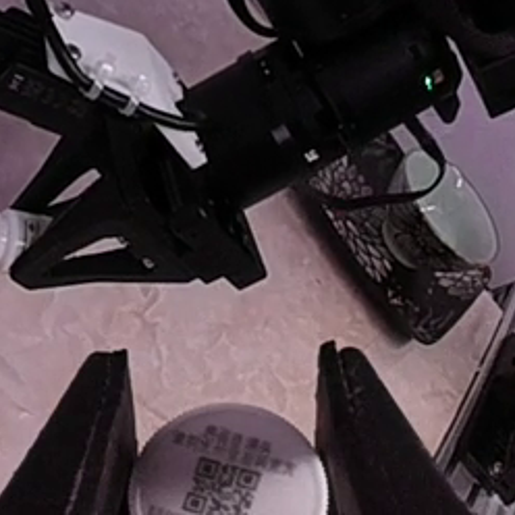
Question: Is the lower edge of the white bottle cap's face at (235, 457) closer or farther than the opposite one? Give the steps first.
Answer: Normal (right, down, forward): [0.05, -0.41, -0.91]
Result: closer

